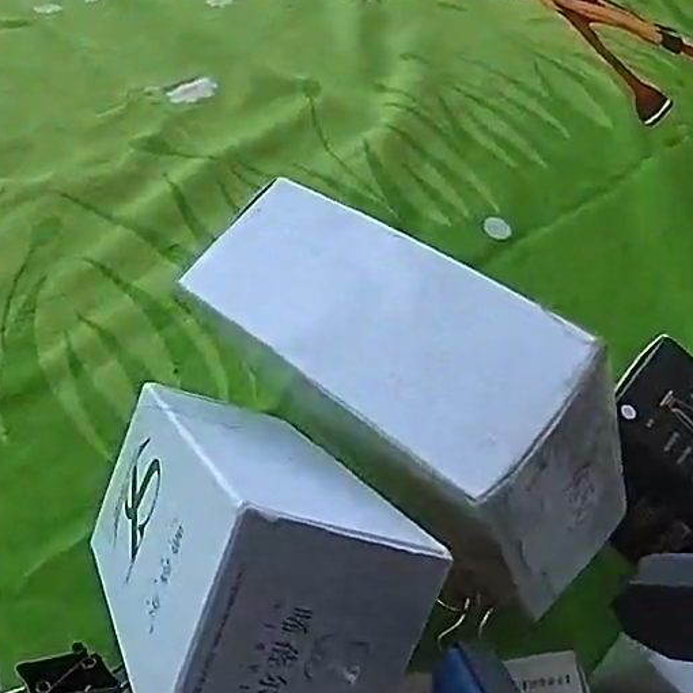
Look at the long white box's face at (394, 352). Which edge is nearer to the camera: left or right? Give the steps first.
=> Normal (right, down, forward): [-0.37, -0.52, -0.77]
Result: right
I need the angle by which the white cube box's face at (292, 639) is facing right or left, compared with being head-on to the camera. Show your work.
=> Normal (right, down, forward): [0.33, 0.15, -0.93]
Result: 17° right
